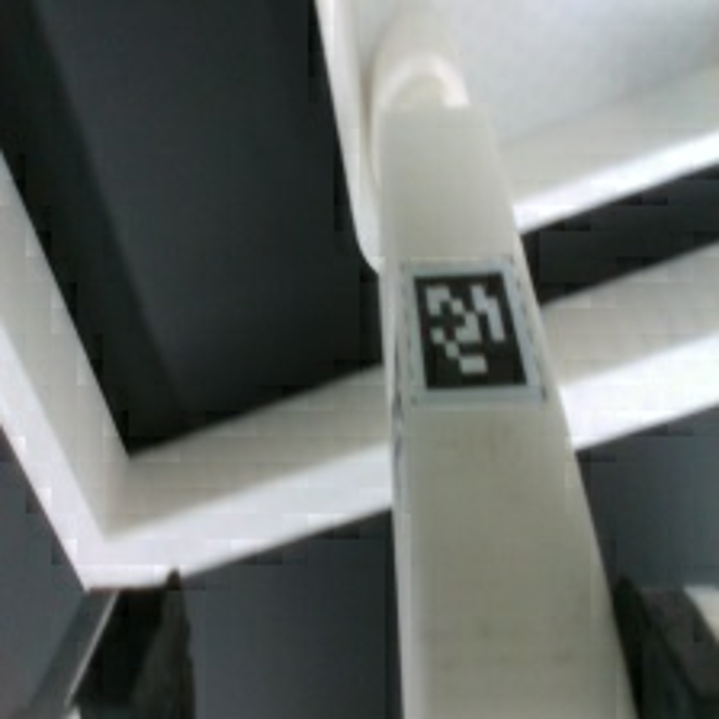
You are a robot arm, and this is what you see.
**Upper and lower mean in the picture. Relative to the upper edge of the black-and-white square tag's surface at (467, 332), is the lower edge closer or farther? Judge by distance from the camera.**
Closer.

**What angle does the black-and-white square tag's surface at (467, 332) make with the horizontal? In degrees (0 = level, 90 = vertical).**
82 degrees.

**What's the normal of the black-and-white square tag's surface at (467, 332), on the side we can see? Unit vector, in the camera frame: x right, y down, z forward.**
[-0.01, -0.71, -0.70]

